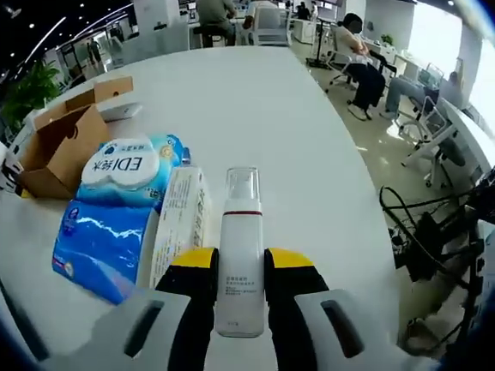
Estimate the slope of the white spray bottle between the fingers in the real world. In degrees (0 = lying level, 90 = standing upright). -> 4 deg
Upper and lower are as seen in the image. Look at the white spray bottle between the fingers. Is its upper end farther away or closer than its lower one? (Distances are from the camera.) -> farther away
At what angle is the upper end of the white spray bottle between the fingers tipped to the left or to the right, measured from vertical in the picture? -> 2 deg to the right
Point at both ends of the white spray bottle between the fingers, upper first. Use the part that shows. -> column 243, row 168 and column 237, row 337
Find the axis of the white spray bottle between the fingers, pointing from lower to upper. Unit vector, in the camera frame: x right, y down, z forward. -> [0.00, -0.86, 0.52]
